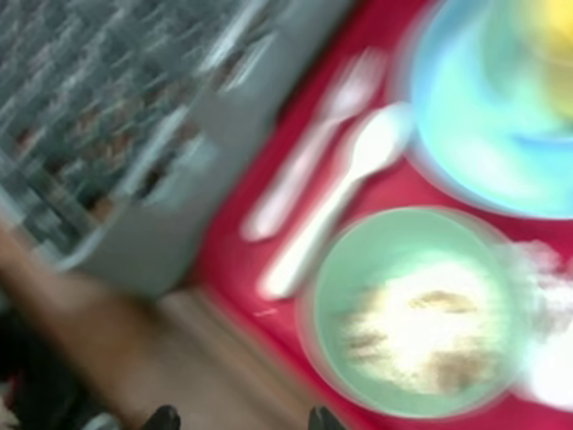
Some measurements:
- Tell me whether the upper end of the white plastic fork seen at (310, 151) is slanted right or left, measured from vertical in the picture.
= right
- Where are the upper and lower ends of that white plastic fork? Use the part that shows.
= (378, 49) and (250, 242)
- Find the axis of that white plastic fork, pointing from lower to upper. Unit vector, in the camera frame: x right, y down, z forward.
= [0.55, -0.83, 0.05]
